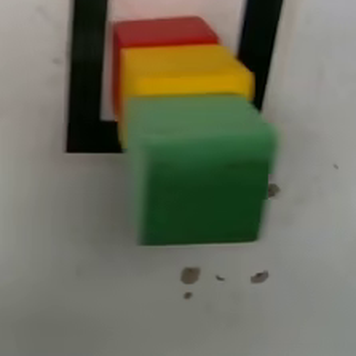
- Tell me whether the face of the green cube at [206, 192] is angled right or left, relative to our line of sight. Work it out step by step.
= Normal (right, down, forward): x=0.22, y=0.43, z=-0.88
Result: right
